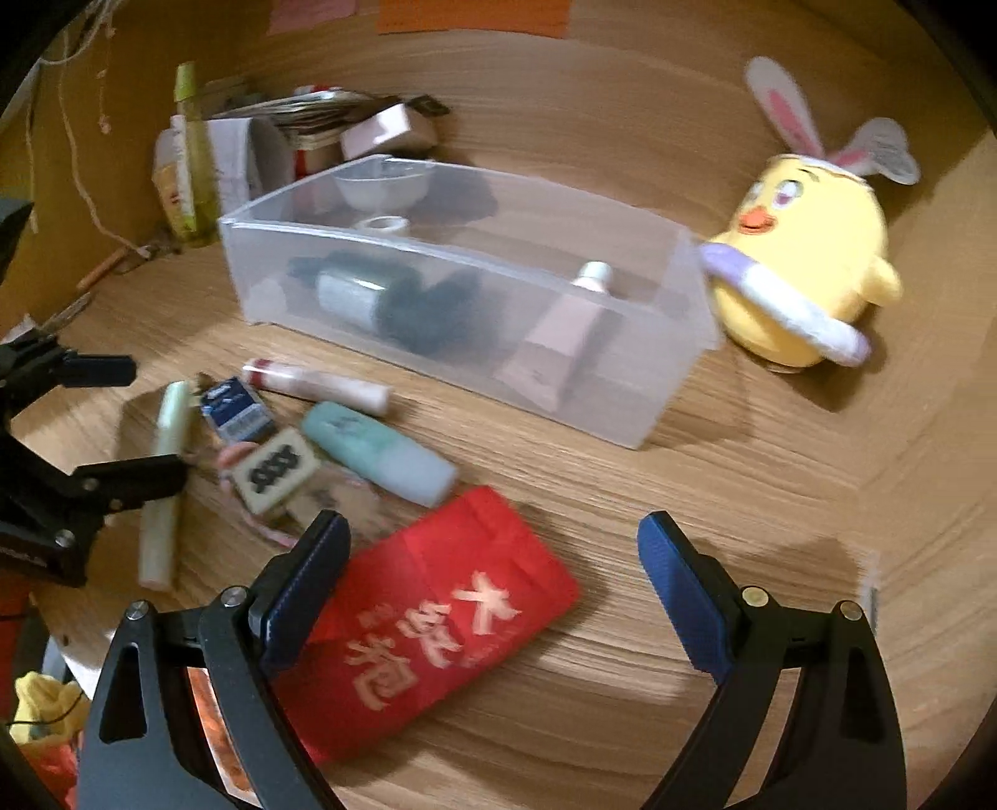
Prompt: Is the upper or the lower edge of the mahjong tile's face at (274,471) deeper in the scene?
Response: upper

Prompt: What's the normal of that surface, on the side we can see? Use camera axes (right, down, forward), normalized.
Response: [0.09, -0.59, -0.81]

